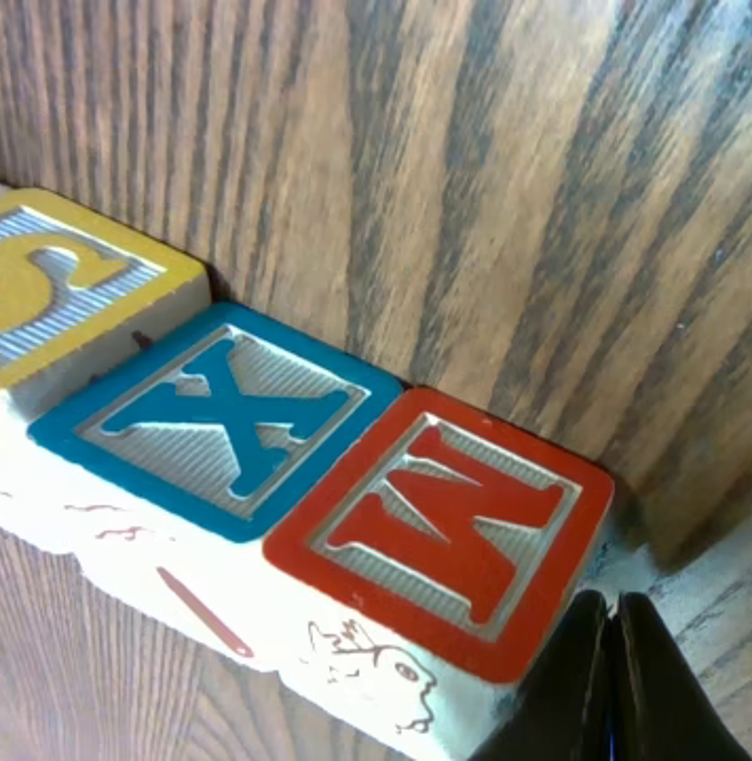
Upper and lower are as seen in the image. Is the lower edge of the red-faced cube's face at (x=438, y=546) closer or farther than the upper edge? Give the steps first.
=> Normal (right, down, forward): [-0.04, -0.64, -0.77]
Result: Closer
